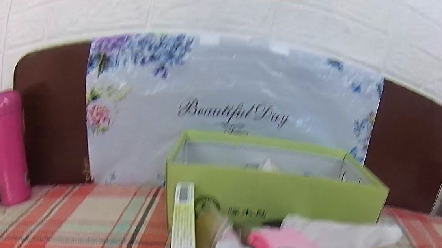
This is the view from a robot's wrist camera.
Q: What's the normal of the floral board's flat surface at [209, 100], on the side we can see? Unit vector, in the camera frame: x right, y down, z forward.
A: (0.02, 0.17, -0.98)
